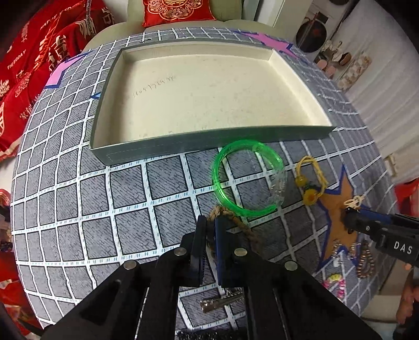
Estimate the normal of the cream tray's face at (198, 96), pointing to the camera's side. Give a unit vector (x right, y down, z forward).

[0.14, -0.39, -0.91]

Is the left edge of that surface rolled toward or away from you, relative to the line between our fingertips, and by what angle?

Toward by 8°

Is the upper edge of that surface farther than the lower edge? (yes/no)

Yes

